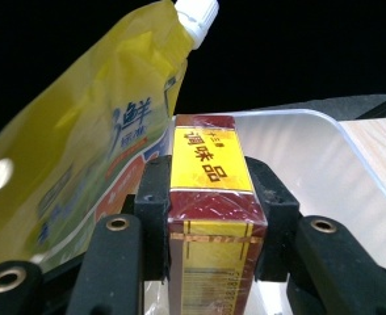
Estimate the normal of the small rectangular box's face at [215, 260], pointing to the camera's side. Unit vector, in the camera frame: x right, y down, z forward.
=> (0.03, 0.53, -0.85)
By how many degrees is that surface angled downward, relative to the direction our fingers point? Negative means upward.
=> 15
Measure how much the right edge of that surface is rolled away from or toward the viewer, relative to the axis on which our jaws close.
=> toward by 2 degrees
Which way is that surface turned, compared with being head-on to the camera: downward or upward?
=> down
